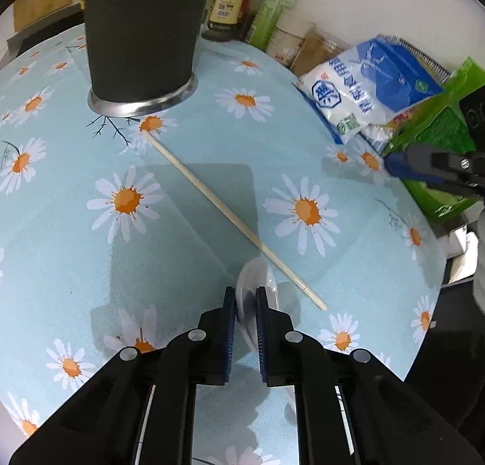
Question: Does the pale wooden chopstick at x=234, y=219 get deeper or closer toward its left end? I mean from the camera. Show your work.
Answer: Ends: left x=142, y=130; right x=326, y=310
Axis, right to left (right, down, forward): x=-0.71, y=-0.70, z=0.07
Result: deeper

